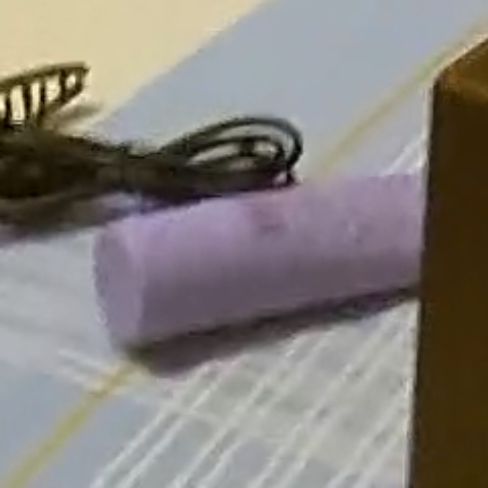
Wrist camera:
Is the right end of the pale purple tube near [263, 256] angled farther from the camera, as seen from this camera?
yep
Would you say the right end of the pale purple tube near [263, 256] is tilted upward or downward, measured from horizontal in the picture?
up
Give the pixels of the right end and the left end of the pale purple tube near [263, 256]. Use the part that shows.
[430, 222] and [97, 294]
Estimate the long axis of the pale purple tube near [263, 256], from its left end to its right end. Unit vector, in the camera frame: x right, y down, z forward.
(0.89, -0.19, 0.42)
